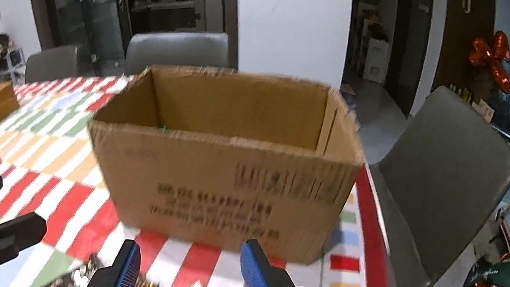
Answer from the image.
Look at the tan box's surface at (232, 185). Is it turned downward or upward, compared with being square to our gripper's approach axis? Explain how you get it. Normal (right, down, forward): (-0.13, 0.57, -0.81)
Fingers: (-0.25, -0.13, 0.96)
Result: Down
